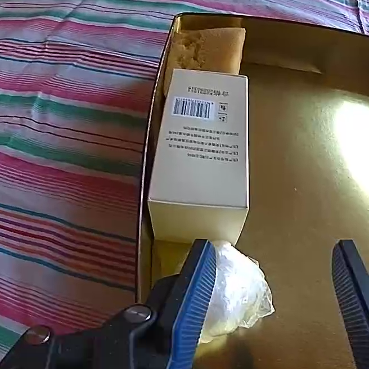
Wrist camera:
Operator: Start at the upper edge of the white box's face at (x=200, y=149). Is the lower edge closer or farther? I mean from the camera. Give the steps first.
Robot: Normal (right, down, forward): x=0.04, y=-0.51, z=-0.86
Result: Closer
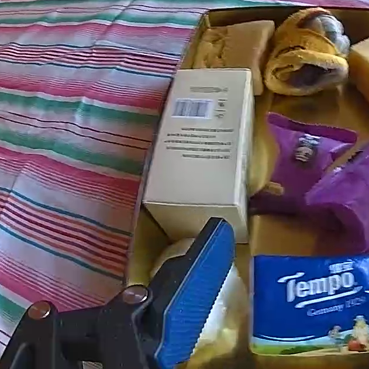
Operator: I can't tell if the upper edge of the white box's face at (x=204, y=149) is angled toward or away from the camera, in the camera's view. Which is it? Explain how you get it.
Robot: Normal (right, down, forward): x=-0.22, y=-0.50, z=-0.84
Result: Away
